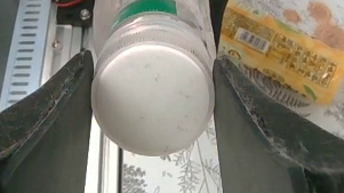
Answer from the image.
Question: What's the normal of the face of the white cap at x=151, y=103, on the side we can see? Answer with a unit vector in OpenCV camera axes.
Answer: (0.04, 0.46, -0.89)

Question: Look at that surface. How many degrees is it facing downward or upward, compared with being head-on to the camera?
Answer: Downward by 28 degrees.

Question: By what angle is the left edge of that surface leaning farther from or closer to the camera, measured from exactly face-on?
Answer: 0 degrees.

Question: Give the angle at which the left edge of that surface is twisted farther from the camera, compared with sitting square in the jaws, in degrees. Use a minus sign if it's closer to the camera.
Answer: -1

